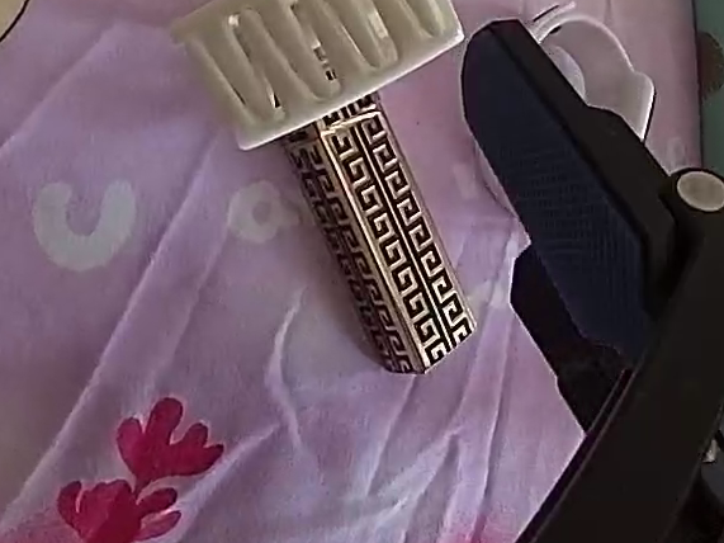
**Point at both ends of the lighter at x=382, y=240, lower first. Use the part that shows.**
x=438, y=365 and x=325, y=112

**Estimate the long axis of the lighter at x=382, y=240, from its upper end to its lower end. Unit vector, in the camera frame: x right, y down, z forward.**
(0.40, 0.89, 0.24)

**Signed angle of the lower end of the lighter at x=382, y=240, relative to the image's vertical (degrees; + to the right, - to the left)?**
24

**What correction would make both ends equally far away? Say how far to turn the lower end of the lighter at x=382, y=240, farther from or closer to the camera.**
Turn it closer to the camera by 13 degrees.

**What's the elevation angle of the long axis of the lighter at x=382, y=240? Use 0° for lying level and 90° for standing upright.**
1 degree.

